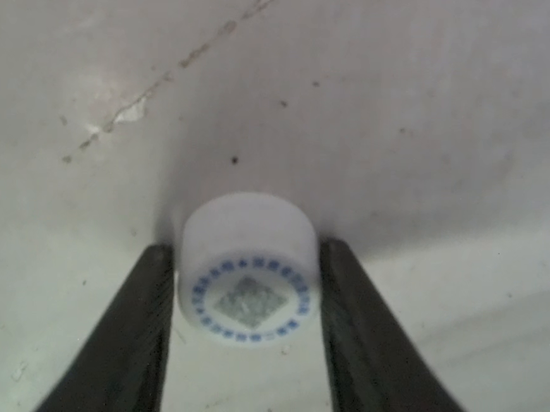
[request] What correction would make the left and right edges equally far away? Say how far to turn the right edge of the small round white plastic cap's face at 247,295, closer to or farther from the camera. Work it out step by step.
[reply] Normal (right, down, forward): x=0.05, y=0.68, z=-0.73
Result: 0 deg.
